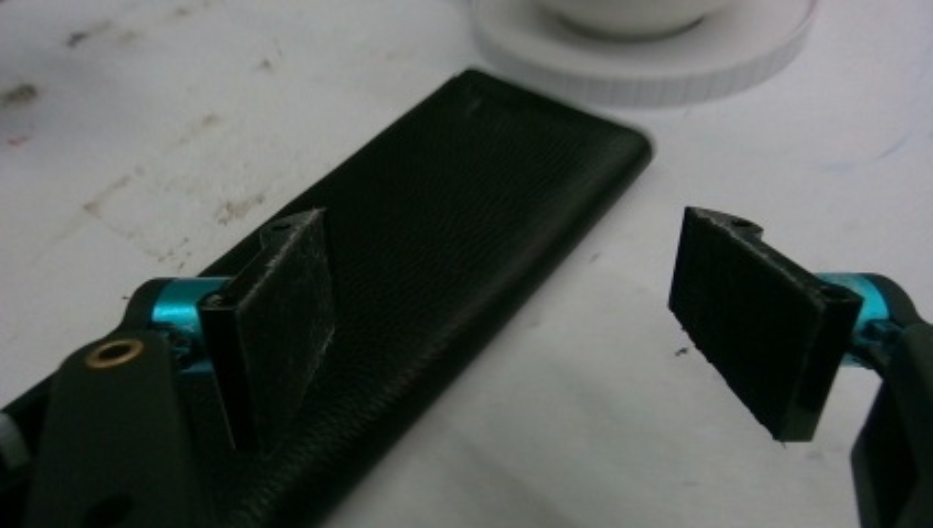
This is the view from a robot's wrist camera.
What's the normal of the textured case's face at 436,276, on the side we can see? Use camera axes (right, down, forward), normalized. (-0.14, -0.58, -0.80)
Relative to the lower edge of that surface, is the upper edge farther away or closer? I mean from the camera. farther away
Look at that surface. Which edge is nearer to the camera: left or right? right
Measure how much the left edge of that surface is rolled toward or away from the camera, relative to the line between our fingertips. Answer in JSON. {"direction": "away", "degrees": 9}
